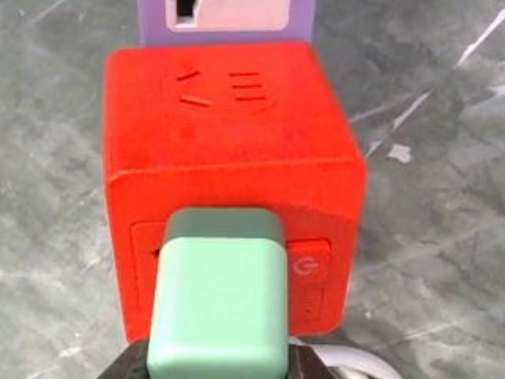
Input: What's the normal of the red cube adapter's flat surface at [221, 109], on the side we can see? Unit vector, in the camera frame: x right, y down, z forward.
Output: [0.05, -0.74, -0.67]
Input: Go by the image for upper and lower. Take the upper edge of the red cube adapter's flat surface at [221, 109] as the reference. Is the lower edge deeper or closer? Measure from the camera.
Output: closer
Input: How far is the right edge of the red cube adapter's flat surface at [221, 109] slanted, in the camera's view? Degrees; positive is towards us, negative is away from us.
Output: -2
